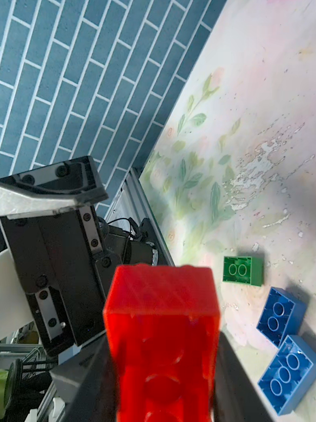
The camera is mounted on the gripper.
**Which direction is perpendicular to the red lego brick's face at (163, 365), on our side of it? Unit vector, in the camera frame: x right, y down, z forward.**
(-0.04, 0.32, -0.95)

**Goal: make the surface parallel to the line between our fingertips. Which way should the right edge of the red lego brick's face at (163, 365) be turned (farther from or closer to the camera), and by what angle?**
turn it farther from the camera by 2°

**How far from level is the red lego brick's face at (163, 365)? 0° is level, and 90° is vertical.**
64°

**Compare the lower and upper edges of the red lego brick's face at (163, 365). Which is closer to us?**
upper

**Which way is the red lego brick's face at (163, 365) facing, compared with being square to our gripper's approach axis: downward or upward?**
up

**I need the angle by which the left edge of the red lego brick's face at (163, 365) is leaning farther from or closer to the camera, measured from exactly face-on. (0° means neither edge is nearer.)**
farther by 2°

